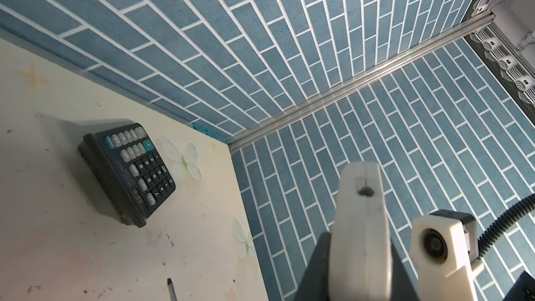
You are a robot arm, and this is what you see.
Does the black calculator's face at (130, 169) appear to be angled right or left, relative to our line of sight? right
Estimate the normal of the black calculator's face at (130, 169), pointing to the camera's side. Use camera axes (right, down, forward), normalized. (0.89, -0.44, -0.14)
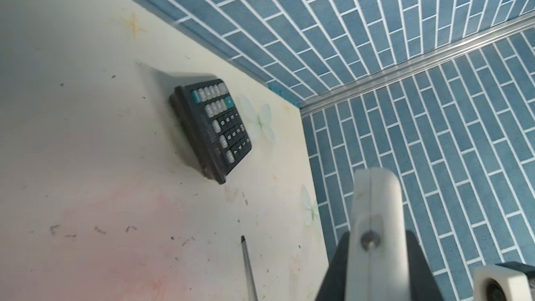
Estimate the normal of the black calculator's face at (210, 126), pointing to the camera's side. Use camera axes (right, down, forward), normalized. (0.87, -0.33, -0.37)
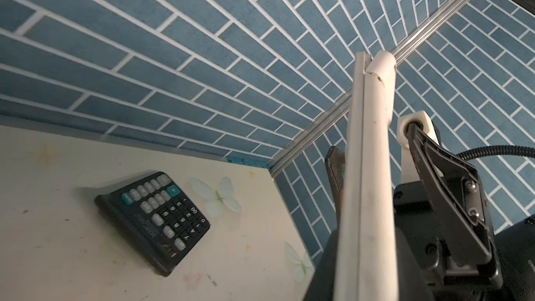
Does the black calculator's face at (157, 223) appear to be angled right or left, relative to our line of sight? right
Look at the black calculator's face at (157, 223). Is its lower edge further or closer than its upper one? closer
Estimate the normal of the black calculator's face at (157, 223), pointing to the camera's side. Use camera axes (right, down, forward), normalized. (0.72, -0.63, -0.29)
